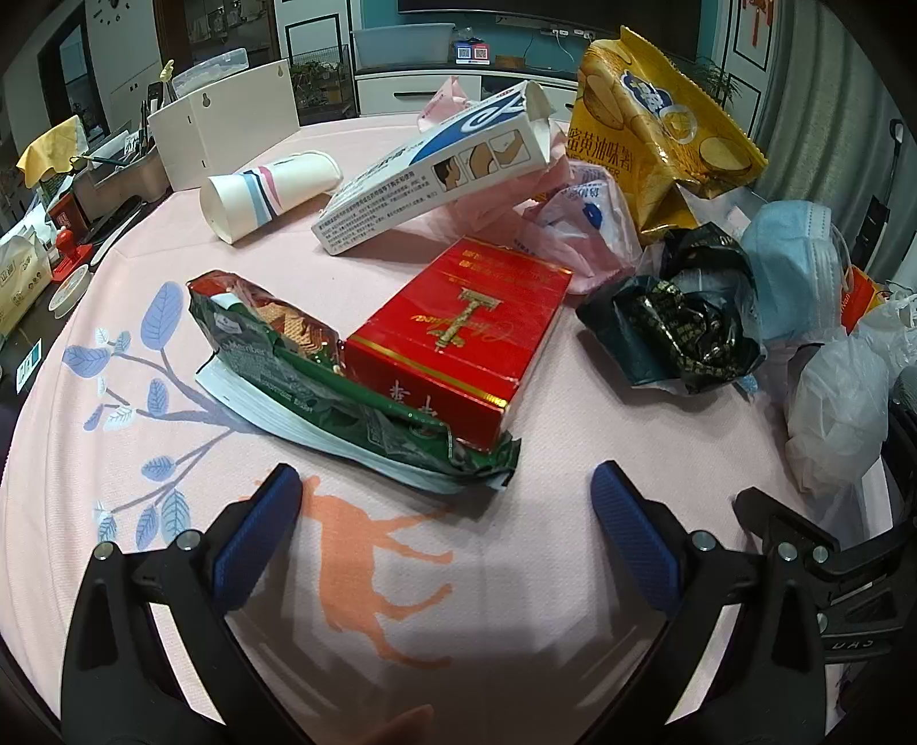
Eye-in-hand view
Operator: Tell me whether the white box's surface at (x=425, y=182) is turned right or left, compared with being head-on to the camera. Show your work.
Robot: Normal (right, down, forward): [-0.40, 0.67, -0.63]
Result: Left
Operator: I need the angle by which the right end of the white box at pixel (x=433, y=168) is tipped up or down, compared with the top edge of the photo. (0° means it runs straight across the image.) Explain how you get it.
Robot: Ends: right (x=556, y=114); left (x=317, y=238)
Result: 27° up
